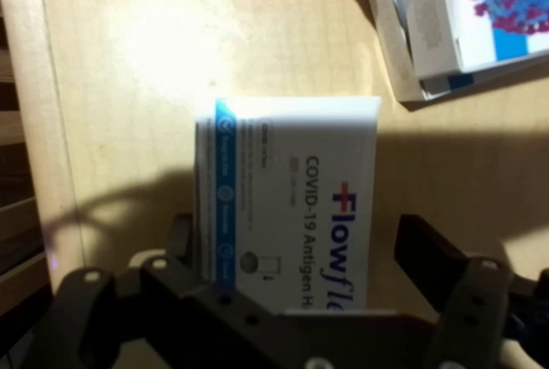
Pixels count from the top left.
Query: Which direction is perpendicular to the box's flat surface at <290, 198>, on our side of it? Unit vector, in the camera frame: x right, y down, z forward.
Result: [0.11, 0.15, -0.98]
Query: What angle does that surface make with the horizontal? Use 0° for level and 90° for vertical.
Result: 3°.
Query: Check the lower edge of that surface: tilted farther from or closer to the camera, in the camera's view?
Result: Farther from the camera.
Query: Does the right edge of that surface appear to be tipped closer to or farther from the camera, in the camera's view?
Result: Farther from the camera.
